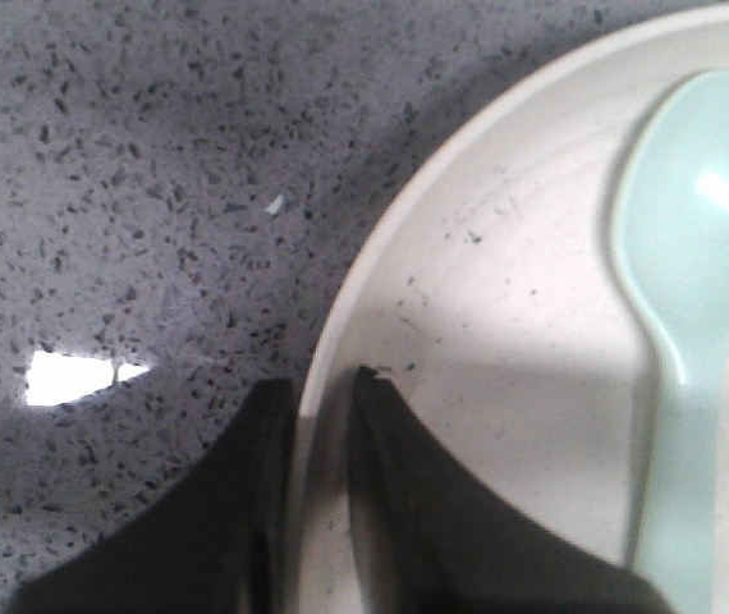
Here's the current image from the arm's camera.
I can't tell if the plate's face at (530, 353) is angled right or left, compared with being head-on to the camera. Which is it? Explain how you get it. Normal (right, down, forward): x=0.21, y=0.14, z=-0.97
Result: Right
